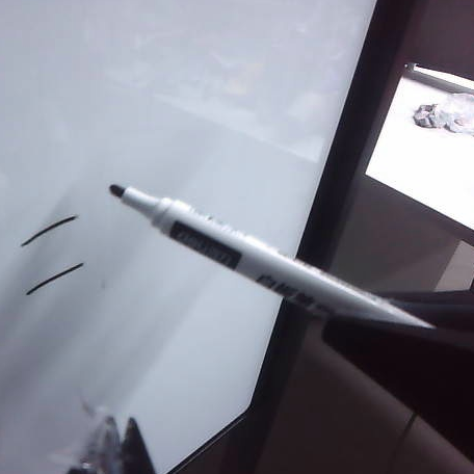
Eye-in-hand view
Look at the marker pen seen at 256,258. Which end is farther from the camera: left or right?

Right.

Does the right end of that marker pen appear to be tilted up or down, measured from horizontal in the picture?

Down.

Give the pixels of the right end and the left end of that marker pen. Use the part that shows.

426,339 and 109,188

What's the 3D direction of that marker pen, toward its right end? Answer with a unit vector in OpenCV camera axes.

x=0.90, y=0.44, z=0.07

